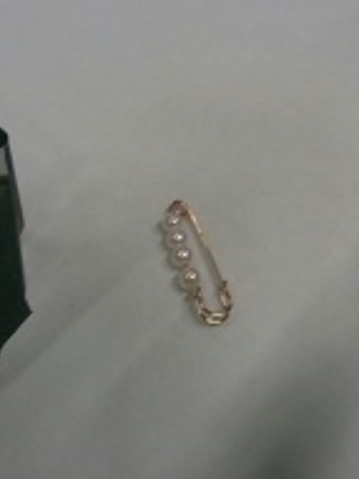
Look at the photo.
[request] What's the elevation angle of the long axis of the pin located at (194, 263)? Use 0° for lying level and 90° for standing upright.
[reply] 0 deg
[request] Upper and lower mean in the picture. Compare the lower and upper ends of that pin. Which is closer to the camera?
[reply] the lower end
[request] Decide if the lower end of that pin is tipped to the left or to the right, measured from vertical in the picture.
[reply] right
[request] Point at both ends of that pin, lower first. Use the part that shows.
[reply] (220, 324) and (169, 204)
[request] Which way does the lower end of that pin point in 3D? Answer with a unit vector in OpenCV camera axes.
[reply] (0.35, 0.82, -0.46)
